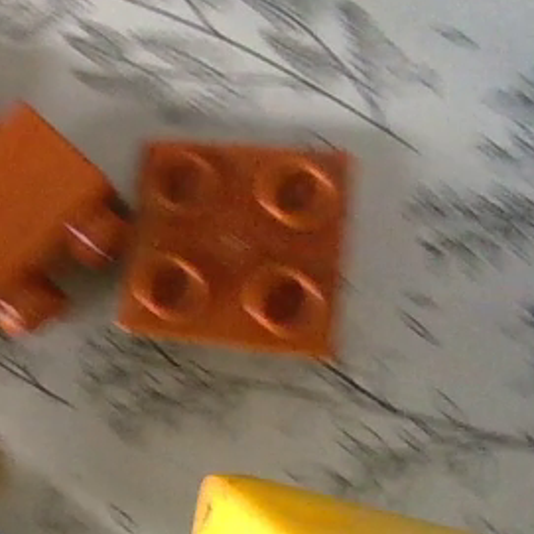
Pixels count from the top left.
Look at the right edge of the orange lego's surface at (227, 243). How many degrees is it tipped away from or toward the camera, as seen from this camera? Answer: Away from the camera by 6 degrees
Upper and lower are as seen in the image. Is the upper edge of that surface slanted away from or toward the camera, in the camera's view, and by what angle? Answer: Away from the camera by 7 degrees
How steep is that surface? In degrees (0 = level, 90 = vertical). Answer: 5 degrees
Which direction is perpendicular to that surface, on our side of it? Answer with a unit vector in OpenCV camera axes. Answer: [0.14, -0.10, -0.99]
